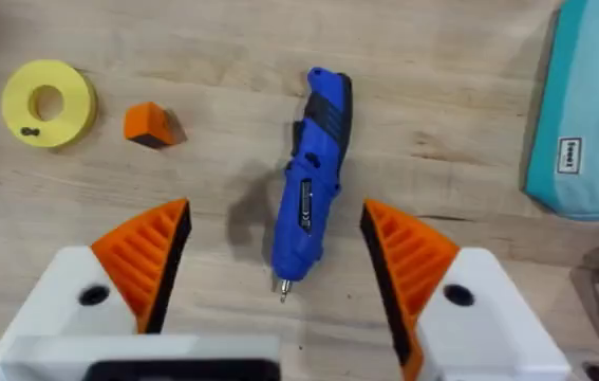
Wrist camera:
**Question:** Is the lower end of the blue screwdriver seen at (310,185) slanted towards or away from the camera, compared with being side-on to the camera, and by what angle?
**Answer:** towards the camera by 6°

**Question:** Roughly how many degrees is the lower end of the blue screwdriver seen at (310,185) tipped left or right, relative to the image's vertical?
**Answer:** left by 13°

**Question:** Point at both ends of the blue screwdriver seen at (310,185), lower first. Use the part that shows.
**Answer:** (283,297) and (337,70)

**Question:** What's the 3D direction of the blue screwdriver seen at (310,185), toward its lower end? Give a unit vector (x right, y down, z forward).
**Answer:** [-0.23, 0.97, -0.07]

